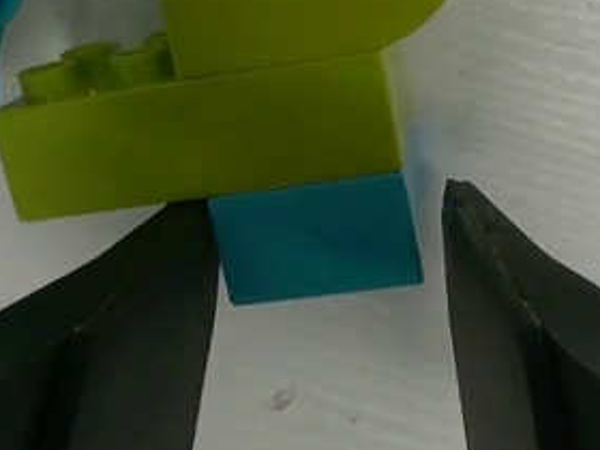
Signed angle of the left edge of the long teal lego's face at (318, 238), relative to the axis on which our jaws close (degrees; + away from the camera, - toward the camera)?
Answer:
2
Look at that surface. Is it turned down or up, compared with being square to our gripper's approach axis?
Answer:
up
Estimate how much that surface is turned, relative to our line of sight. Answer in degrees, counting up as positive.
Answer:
-30
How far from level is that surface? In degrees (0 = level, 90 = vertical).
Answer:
6 degrees
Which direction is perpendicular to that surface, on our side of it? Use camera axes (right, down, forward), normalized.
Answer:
(-0.10, 0.49, -0.87)
